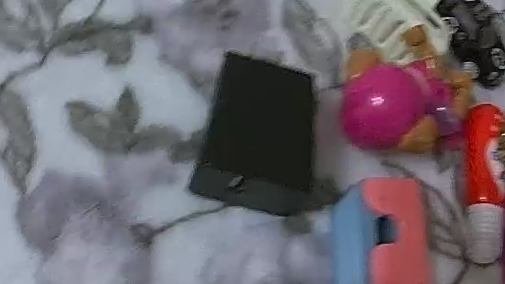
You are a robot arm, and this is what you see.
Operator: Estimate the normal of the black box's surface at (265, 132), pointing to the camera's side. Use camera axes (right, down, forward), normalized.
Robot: [0.25, -0.42, -0.87]
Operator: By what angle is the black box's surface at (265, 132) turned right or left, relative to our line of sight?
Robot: 18 deg right
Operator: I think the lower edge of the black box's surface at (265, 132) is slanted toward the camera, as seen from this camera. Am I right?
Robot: yes
